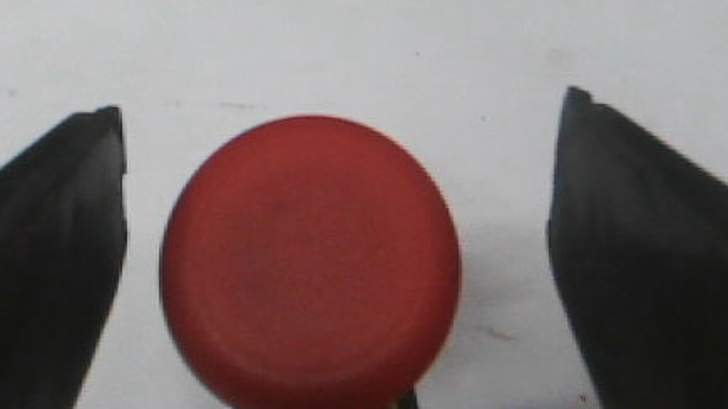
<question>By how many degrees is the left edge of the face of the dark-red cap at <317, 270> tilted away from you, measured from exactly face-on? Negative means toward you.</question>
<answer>0</answer>
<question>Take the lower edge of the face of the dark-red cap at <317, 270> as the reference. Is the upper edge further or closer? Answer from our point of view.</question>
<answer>Further</answer>
